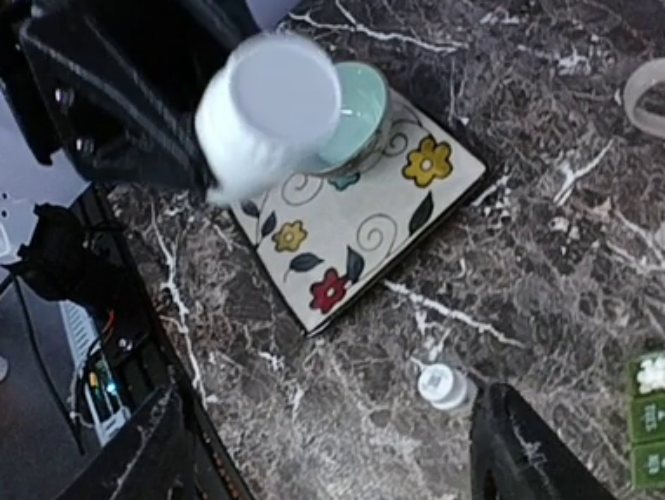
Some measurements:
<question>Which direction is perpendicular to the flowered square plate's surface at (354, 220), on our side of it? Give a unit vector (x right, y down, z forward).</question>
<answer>x=-0.50, y=-0.42, z=-0.76</answer>
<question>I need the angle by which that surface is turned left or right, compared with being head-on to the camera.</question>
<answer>32 degrees left</answer>
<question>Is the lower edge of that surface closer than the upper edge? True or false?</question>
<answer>true</answer>
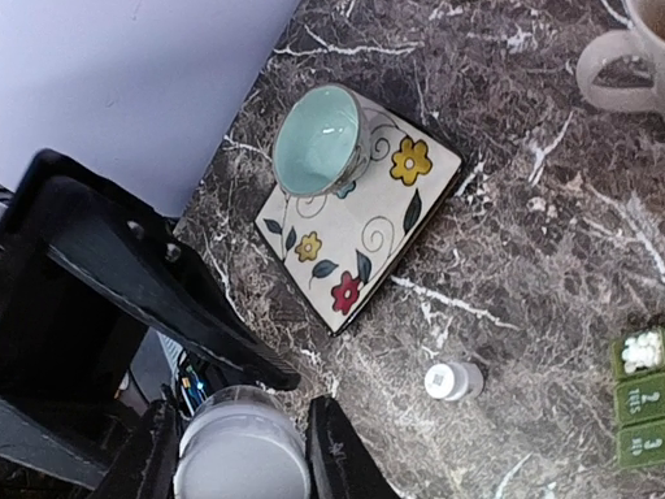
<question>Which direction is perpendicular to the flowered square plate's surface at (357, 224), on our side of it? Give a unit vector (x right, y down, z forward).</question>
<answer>x=-0.65, y=-0.22, z=-0.73</answer>
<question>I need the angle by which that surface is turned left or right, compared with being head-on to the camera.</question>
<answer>39 degrees left</answer>
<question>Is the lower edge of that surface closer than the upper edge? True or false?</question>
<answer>true</answer>
